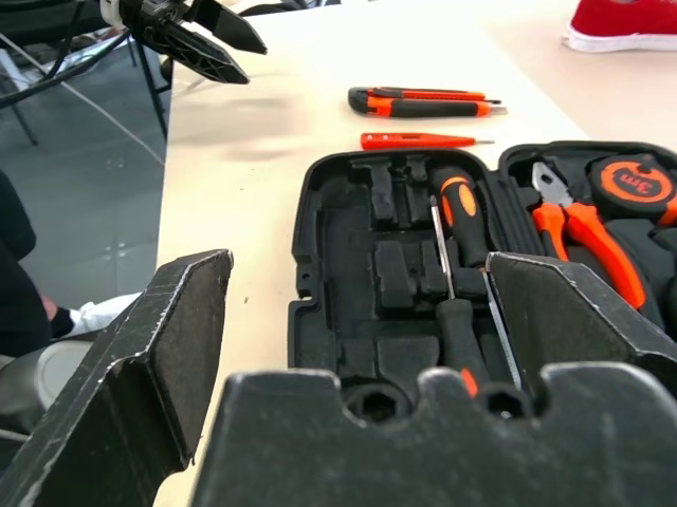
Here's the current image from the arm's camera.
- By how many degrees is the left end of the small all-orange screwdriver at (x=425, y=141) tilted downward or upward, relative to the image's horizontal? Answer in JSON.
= {"direction": "up", "degrees": 1}
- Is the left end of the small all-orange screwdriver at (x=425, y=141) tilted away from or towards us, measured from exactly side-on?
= Towards
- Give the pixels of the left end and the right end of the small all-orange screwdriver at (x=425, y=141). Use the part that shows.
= (x=361, y=140) and (x=493, y=142)
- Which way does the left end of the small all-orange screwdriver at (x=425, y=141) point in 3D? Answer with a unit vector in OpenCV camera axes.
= [-0.99, 0.02, -0.15]
